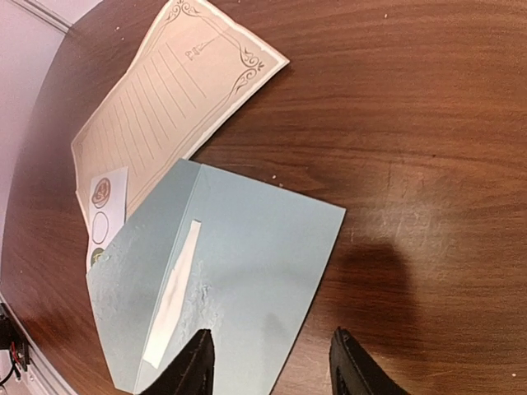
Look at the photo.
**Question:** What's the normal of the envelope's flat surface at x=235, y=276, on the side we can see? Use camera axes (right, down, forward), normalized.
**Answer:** x=-0.42, y=-0.20, z=-0.89

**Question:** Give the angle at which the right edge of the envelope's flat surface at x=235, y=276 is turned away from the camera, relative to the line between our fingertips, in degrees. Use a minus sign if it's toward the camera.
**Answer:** -23

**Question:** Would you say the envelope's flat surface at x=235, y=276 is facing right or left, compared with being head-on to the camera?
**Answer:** Left

